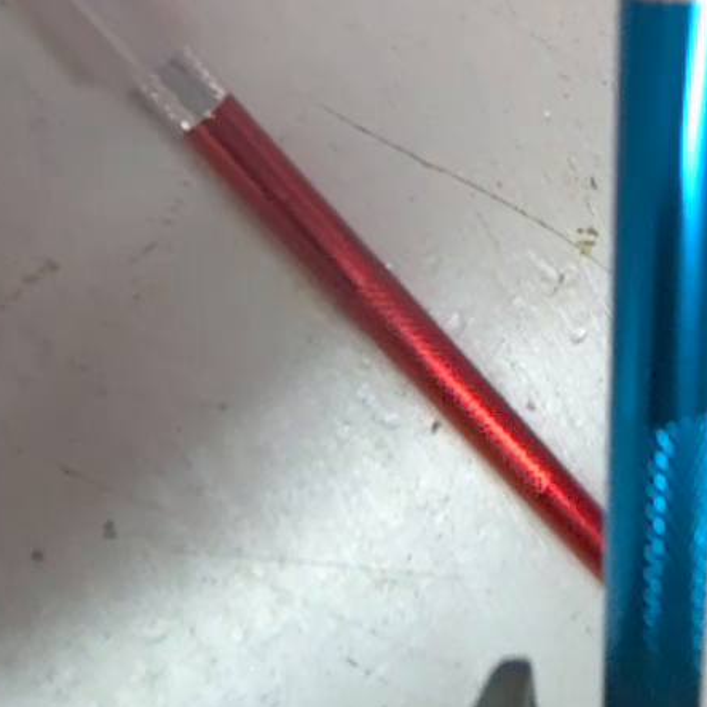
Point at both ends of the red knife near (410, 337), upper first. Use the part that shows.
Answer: (205, 113) and (613, 559)
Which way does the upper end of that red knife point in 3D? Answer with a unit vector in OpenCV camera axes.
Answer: x=-0.66, y=-0.66, z=-0.37
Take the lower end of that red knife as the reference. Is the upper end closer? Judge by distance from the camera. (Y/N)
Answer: Y
